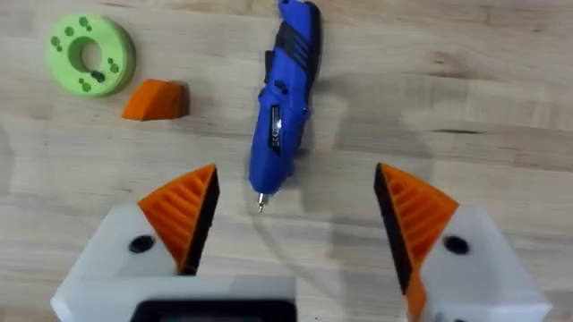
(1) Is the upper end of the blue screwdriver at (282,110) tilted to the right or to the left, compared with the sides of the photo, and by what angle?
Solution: To the right by 12°
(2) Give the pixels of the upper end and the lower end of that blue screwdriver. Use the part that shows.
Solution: (306,1) and (261,211)
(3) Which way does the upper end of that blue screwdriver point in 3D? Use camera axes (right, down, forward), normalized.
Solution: x=0.21, y=-0.97, z=-0.10
